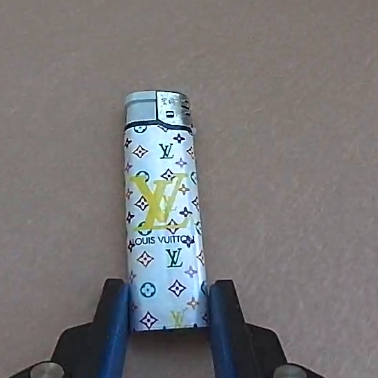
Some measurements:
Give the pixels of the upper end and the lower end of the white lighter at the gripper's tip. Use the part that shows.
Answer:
column 152, row 90 and column 173, row 331
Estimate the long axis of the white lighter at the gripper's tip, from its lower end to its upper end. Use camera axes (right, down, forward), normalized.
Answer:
(-0.10, -0.92, 0.38)
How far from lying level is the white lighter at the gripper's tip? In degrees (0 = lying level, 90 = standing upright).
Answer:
2°
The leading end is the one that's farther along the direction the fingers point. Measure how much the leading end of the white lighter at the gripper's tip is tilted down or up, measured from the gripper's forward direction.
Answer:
51° up
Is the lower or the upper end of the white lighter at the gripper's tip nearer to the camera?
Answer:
lower
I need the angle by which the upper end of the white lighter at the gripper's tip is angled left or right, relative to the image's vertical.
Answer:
5° left
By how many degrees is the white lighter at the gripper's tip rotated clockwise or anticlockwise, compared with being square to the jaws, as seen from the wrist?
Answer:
6° anticlockwise
